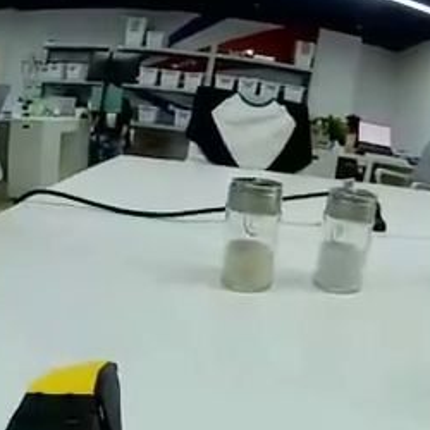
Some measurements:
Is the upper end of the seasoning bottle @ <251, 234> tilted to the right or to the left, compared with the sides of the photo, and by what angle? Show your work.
Ends: upper <255, 178>; lower <247, 290>
Result: 4 degrees to the right

